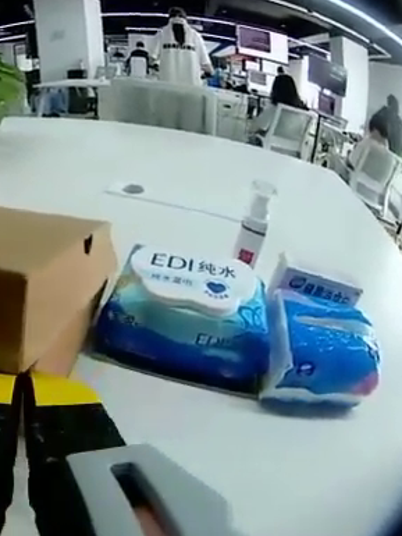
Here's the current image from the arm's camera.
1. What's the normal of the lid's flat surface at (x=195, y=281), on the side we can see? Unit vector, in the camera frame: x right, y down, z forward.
[0.18, -0.81, -0.56]
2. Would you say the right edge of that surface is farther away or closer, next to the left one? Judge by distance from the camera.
Farther away
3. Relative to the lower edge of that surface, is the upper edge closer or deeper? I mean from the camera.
Deeper
